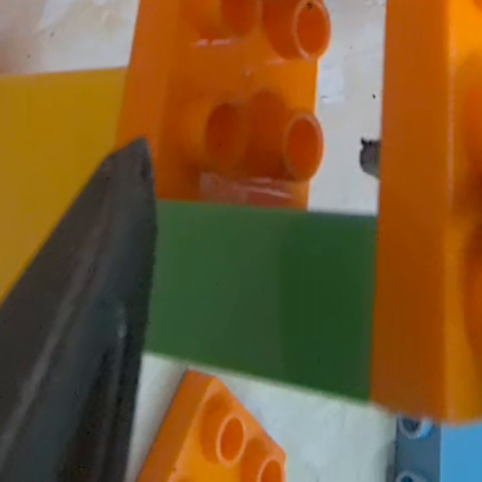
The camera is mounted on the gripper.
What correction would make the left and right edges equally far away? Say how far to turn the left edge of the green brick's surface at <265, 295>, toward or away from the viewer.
turn it 41° toward the viewer
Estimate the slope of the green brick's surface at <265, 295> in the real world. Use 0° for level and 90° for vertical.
86°
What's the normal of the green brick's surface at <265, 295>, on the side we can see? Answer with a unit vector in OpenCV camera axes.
[-0.67, 0.02, -0.74]
